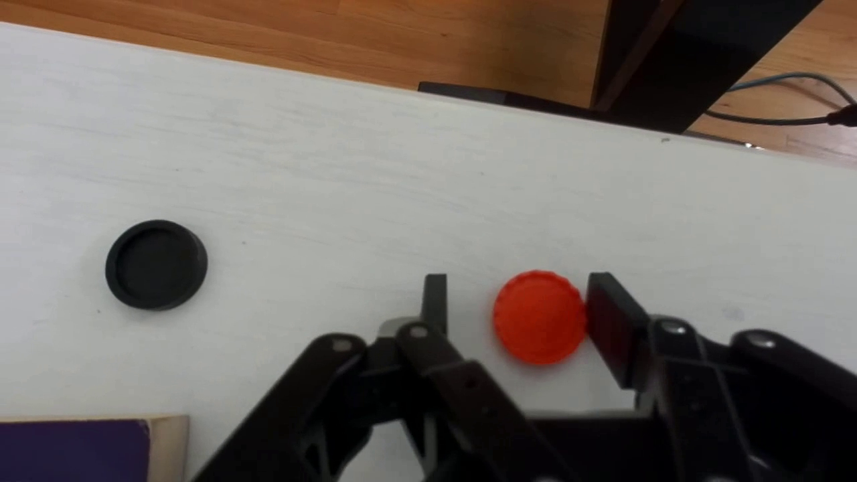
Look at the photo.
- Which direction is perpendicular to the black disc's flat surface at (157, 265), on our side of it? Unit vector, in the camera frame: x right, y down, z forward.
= (0.04, -0.24, -0.97)
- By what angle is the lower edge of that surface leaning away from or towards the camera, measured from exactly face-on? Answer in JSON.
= {"direction": "towards", "degrees": 13}
